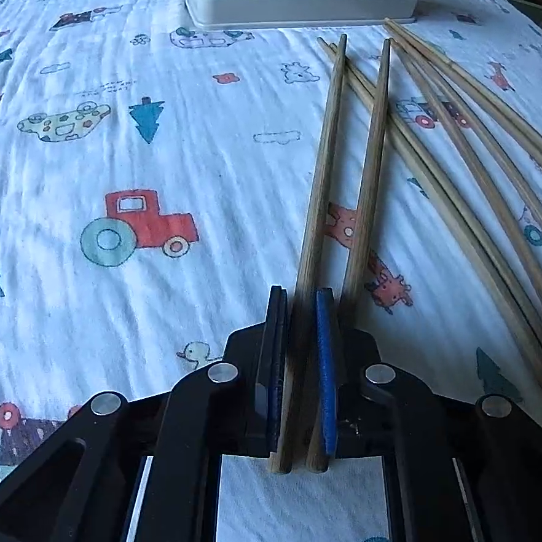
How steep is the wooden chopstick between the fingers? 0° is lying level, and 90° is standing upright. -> 2 deg.
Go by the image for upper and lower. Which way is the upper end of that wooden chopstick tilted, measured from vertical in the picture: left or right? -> Right.
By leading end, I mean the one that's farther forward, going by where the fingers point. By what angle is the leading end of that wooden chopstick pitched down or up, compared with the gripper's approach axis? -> Up by 37 deg.
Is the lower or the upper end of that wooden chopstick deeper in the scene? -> The upper end.
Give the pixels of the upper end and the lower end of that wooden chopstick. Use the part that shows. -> (341, 34) and (277, 472)
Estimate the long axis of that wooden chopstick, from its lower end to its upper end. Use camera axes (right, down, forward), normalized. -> x=0.18, y=-0.88, z=0.44
